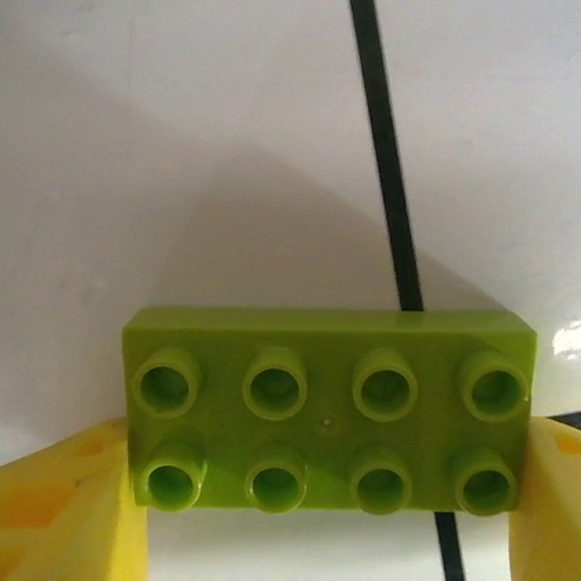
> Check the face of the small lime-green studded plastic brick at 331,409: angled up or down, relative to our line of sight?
Down
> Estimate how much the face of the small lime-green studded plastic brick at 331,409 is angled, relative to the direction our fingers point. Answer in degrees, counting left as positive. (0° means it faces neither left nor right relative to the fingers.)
1
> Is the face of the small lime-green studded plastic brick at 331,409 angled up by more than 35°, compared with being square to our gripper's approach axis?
Nope
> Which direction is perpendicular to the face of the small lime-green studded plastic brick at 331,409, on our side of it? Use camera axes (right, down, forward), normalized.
[-0.05, 0.21, -0.98]
